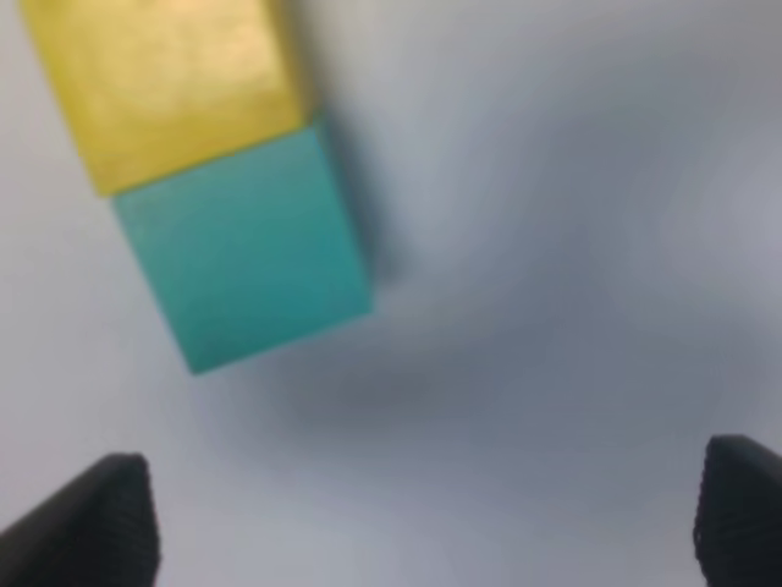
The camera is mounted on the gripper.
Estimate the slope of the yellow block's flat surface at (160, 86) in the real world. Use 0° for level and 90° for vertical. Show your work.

Normal (right, down, forward): (0.10, 0.30, -0.95)
Up: (0.09, 0.32, -0.94)
Result: 1 degree

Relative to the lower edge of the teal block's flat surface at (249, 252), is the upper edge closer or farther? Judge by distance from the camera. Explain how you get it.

Normal (right, down, forward): (0.10, 0.31, -0.95)
Result: closer

